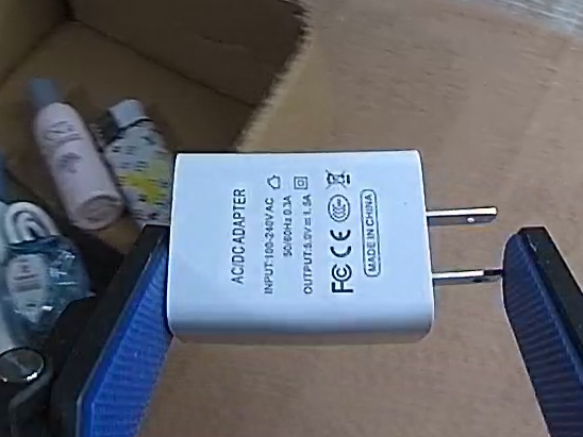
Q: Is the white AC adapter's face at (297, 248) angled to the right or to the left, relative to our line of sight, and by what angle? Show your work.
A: Normal (right, down, forward): x=0.01, y=-0.38, z=-0.92
Result: 1° right
